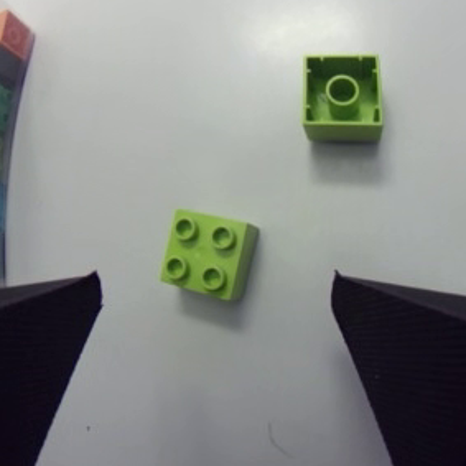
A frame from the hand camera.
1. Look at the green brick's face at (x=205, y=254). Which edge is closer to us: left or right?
right
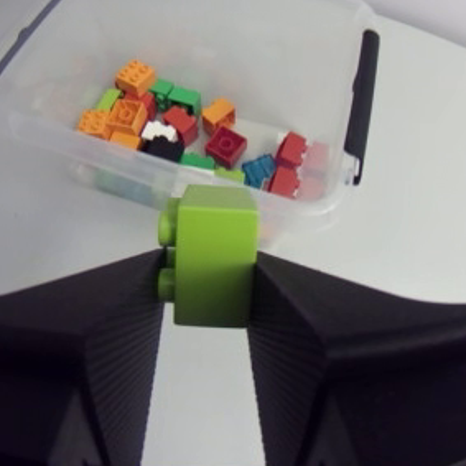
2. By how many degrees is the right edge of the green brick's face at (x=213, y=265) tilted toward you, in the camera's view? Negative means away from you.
0
